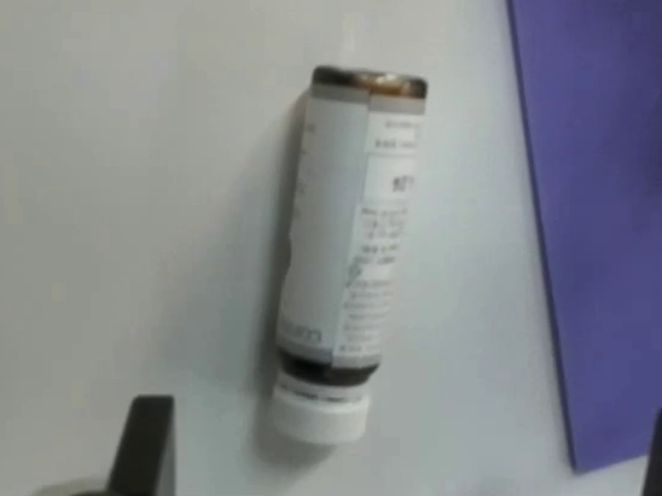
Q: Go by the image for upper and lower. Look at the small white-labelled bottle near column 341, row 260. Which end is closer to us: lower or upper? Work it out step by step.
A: Ends: upper column 375, row 70; lower column 308, row 443
Axis, lower to upper (right, down, forward): x=0.16, y=-0.96, z=-0.22
Result: The upper end.
